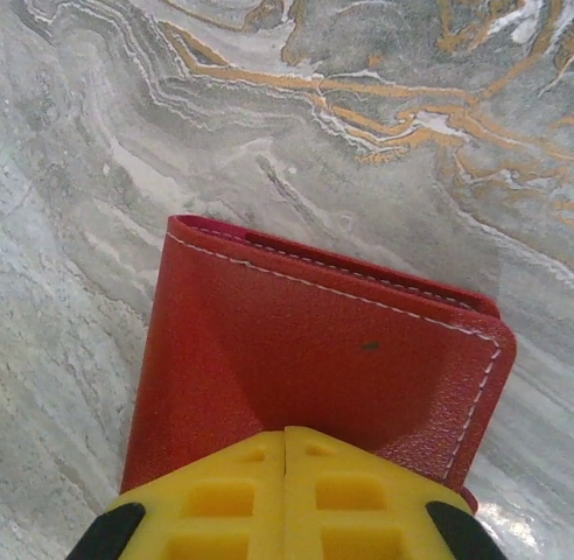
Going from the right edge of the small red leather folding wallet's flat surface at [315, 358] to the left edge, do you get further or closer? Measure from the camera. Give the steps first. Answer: Normal (right, down, forward): [-0.33, 0.16, -0.93]
Result: Further
